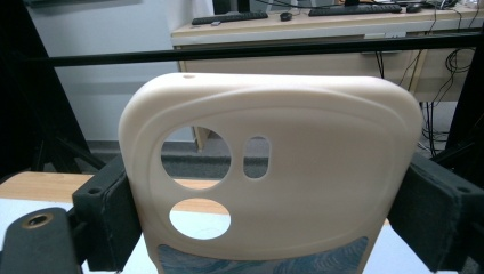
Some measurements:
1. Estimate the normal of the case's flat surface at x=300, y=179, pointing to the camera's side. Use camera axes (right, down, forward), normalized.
(0.00, 0.37, -0.93)
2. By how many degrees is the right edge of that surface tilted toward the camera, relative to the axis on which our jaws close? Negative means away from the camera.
1
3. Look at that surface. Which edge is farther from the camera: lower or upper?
the lower edge
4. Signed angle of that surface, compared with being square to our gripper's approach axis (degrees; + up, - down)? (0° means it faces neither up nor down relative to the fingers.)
-4
